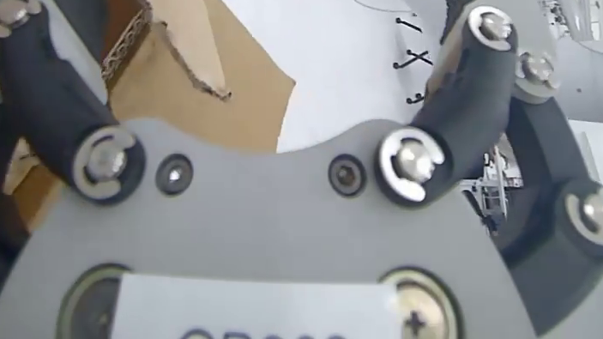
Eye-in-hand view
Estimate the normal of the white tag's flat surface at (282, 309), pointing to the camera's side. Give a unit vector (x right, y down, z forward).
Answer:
x=0.04, y=-0.40, z=-0.91
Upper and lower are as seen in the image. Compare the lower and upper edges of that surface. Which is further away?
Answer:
Upper.
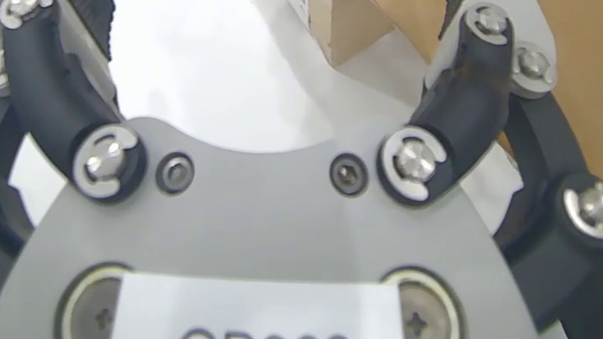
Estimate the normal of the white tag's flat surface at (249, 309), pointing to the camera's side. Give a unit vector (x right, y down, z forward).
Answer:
x=0.02, y=-0.05, z=-1.00
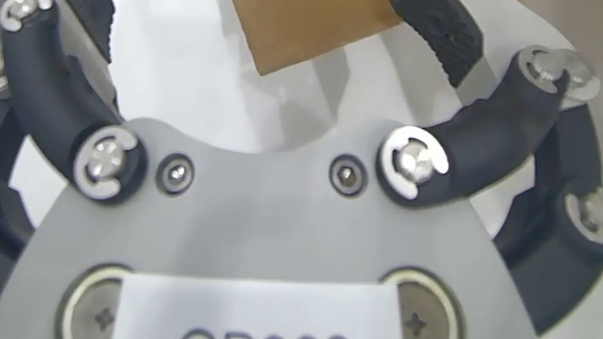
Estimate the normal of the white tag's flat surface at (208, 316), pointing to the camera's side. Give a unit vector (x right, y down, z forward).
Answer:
x=0.07, y=-0.27, z=-0.96
